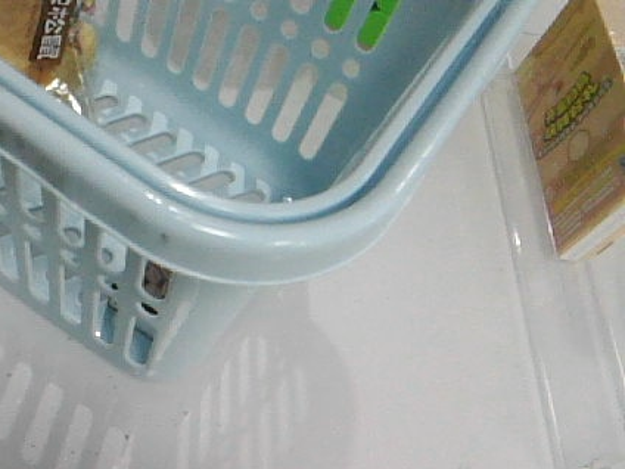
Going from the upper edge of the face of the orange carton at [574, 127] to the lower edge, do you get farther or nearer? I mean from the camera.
Nearer
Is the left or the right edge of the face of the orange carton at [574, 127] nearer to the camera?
Right
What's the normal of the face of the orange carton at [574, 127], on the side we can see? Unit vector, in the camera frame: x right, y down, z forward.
(-0.94, -0.15, -0.32)
